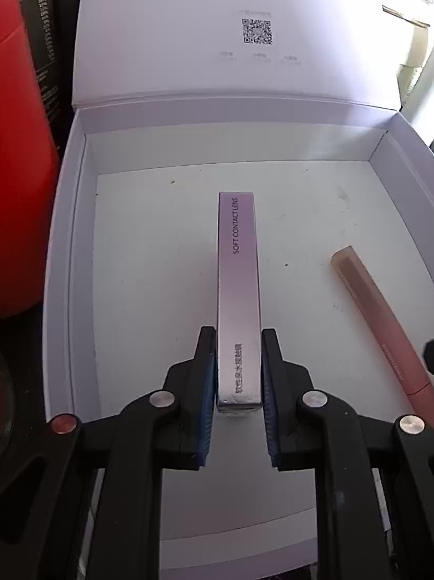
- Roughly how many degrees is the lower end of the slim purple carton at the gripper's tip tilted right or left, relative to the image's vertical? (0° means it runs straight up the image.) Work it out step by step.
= Ends: lower x=240, y=412; upper x=237, y=192
Result: 1 deg right.
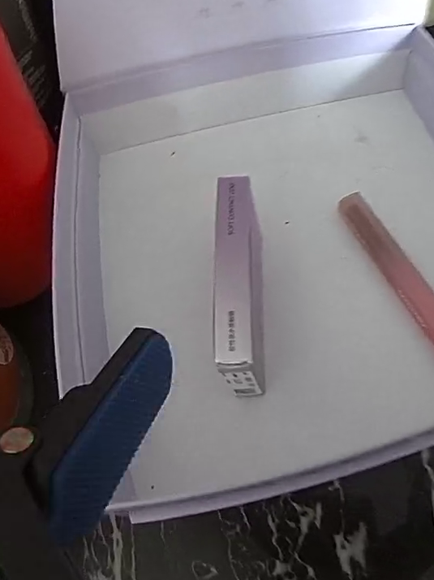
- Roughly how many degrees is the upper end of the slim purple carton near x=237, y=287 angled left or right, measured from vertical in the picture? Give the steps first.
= Ends: upper x=236, y=176; lower x=243, y=397
Result: 2 deg left.
